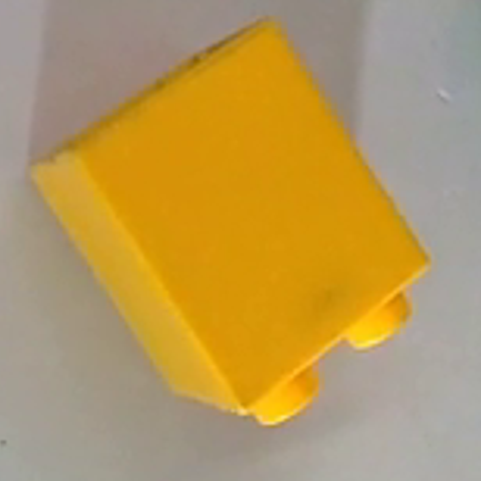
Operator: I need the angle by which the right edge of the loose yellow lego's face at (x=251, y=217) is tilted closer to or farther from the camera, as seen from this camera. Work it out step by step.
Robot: Normal (right, down, forward): (0.32, -0.02, -0.95)
Result: farther from the camera by 19°
